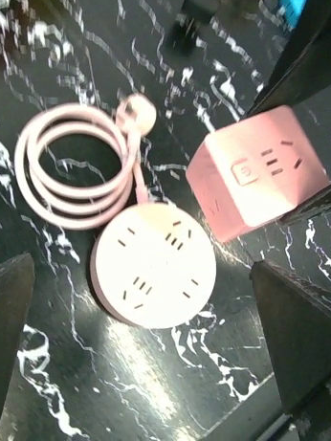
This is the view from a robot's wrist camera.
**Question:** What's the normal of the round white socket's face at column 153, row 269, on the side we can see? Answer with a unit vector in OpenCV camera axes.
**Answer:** (0.32, -0.25, -0.91)

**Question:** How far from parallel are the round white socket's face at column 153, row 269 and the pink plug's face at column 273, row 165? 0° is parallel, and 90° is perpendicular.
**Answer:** 12 deg

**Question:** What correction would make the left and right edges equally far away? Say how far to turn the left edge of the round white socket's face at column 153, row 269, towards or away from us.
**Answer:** turn it away from us by 17 deg

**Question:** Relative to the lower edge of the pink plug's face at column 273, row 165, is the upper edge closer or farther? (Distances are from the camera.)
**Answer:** farther

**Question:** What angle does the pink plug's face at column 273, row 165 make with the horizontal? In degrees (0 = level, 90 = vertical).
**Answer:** 12 deg

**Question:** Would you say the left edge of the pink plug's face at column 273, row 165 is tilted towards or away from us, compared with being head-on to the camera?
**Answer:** towards us

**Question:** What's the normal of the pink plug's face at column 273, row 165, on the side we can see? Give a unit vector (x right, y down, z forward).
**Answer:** (0.13, -0.21, -0.97)

